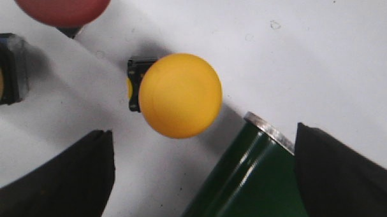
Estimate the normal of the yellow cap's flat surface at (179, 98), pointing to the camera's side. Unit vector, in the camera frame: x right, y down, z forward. (0.26, 0.15, -0.95)
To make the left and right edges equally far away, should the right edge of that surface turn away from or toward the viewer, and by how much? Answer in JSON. {"turn": "toward", "degrees": 13}
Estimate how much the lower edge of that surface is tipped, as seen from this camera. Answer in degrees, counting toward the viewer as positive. -7
